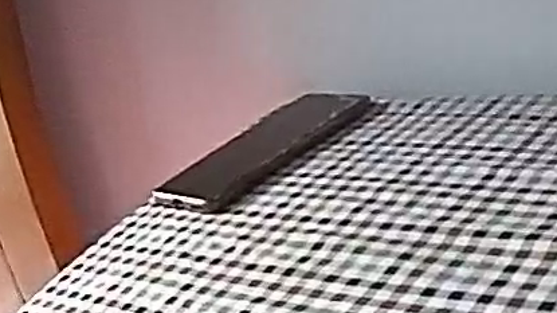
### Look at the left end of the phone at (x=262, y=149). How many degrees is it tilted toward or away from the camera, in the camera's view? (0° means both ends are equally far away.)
33 deg toward

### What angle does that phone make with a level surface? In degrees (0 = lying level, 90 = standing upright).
0 deg

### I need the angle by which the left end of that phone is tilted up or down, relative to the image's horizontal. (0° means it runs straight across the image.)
31 deg down

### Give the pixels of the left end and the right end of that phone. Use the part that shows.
(x=161, y=214) and (x=368, y=88)

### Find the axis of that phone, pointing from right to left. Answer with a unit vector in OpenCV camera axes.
x=-0.74, y=0.41, z=-0.54

